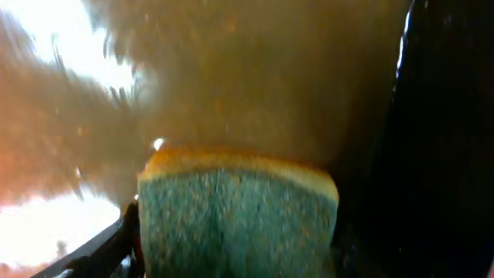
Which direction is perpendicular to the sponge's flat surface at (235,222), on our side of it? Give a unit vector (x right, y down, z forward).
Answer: x=0.07, y=0.18, z=-0.98
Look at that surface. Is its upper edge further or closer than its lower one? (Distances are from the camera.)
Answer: Closer
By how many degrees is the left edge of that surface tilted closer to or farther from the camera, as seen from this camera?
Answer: Closer by 2 deg
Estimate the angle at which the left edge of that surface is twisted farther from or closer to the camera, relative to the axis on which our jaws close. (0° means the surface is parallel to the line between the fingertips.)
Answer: Closer by 3 deg
